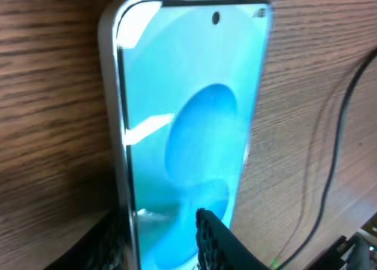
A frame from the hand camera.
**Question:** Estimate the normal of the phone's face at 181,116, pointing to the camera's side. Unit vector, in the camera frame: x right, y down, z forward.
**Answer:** [0.64, 0.37, -0.67]

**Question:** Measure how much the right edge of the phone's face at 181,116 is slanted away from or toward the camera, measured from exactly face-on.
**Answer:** away by 41 deg

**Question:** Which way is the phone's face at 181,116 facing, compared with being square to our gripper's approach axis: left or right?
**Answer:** right

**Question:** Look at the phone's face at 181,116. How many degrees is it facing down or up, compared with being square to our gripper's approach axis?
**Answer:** down by 1 deg

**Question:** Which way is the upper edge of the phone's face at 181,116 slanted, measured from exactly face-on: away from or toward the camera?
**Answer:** toward

